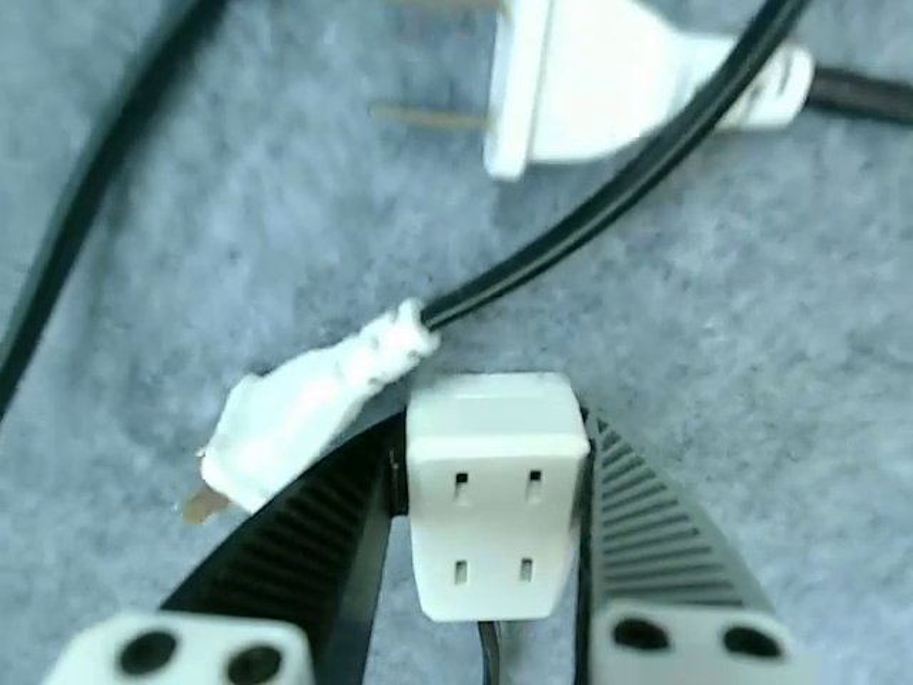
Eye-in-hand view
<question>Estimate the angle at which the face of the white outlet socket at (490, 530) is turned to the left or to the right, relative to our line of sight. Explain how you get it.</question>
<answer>Normal (right, down, forward): [0.02, 0.53, -0.85]
Result: Right by 5°.</answer>
